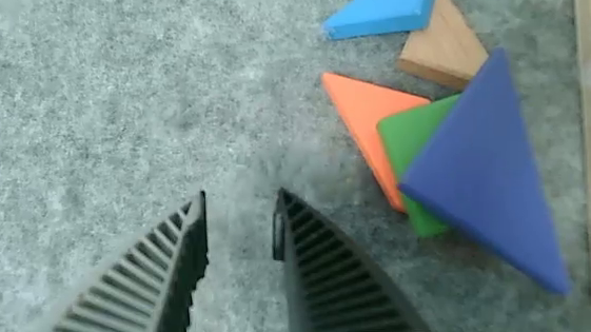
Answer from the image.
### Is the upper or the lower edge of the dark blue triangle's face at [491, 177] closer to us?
The lower edge

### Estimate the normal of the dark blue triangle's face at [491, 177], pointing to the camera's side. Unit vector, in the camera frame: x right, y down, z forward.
x=-0.07, y=-0.18, z=-0.98

